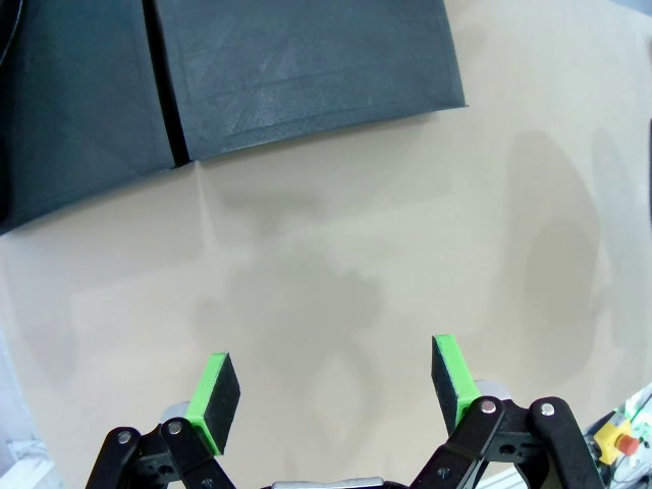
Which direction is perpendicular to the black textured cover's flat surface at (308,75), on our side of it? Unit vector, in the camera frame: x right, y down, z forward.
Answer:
(0.16, 0.22, -0.96)
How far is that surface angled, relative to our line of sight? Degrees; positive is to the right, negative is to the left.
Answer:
7
